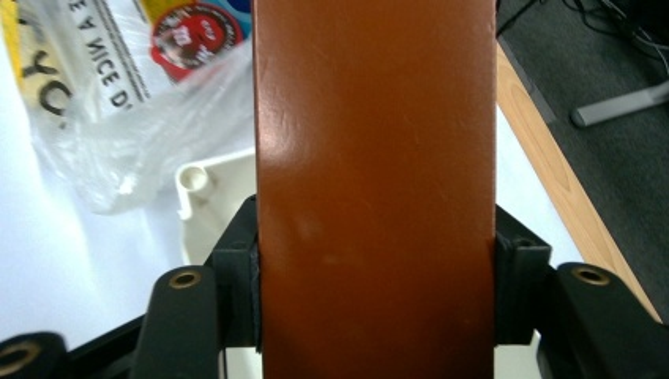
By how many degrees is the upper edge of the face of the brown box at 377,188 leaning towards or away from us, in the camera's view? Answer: 4° towards us
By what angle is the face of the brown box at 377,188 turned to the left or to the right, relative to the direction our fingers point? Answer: 0°
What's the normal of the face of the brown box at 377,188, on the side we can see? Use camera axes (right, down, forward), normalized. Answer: x=0.01, y=0.07, z=-1.00
